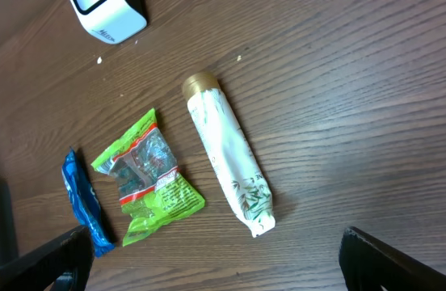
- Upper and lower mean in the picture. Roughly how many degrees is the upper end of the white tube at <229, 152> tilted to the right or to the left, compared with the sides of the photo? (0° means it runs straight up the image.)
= left by 23 degrees
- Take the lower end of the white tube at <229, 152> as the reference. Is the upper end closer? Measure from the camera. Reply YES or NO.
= NO
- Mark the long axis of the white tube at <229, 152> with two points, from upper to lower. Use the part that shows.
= <195, 74> and <263, 233>
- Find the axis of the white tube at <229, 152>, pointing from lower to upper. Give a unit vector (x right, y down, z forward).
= [-0.39, -0.91, 0.16]
